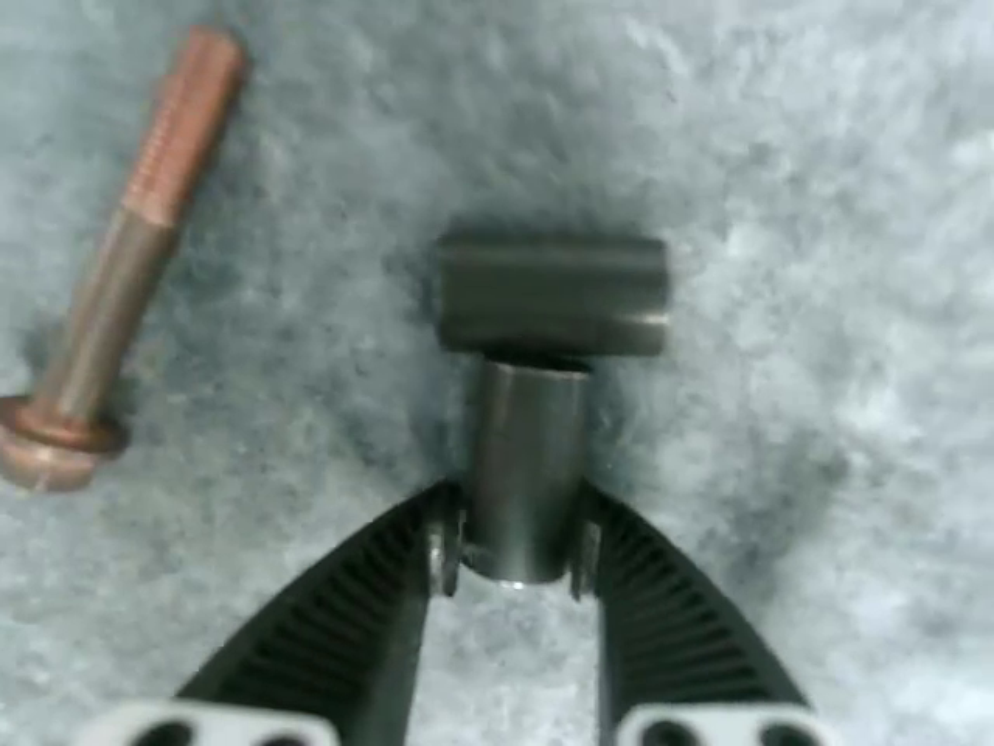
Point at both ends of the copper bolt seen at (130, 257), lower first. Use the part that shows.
(36, 489) and (222, 32)
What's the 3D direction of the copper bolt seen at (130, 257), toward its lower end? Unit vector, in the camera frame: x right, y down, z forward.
x=-0.44, y=0.89, z=0.14
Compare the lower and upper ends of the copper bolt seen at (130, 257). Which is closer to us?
the upper end
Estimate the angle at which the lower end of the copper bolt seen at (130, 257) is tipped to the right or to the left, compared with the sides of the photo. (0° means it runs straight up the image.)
to the left by 22 deg
